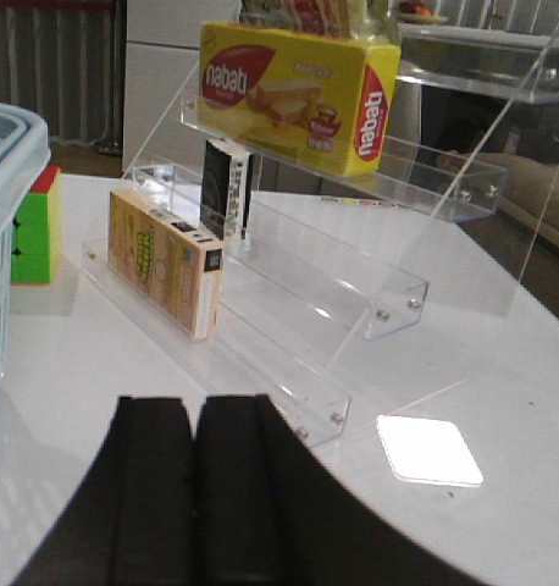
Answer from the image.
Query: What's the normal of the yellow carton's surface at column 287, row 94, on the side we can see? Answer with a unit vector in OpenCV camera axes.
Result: [-0.73, 0.22, -0.65]
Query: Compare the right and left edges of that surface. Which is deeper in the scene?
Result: Left
